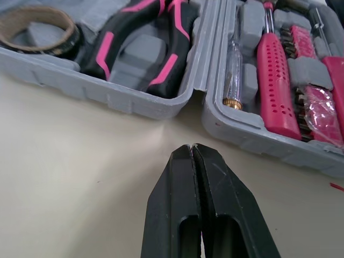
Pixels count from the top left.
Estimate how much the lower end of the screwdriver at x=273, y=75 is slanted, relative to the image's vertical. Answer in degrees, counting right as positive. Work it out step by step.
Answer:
Ends: lower x=279, y=141; upper x=265, y=2
Result: 6
